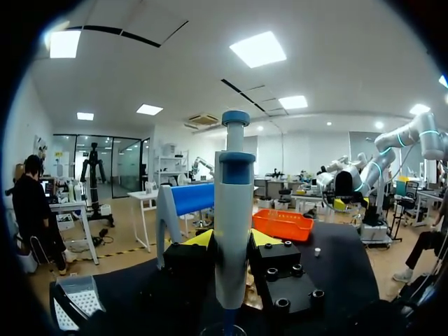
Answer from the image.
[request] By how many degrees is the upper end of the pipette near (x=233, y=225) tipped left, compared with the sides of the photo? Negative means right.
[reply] -2
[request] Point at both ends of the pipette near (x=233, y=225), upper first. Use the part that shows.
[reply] (x=236, y=110) and (x=227, y=335)
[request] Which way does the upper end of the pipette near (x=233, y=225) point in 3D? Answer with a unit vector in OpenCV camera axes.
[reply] x=0.03, y=-1.00, z=0.08
